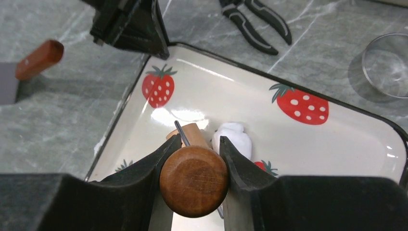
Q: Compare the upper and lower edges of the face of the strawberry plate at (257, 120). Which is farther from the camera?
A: upper
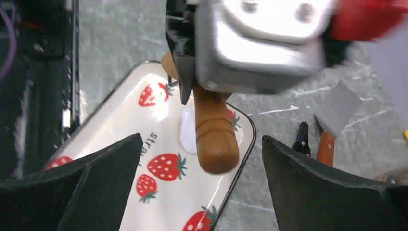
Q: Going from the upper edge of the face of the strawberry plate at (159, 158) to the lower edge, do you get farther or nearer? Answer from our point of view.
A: nearer
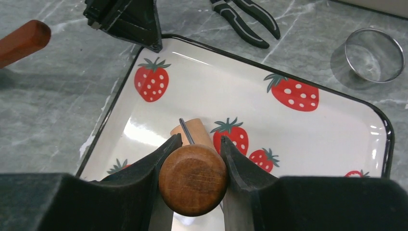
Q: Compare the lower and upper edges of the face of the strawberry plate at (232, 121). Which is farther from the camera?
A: upper
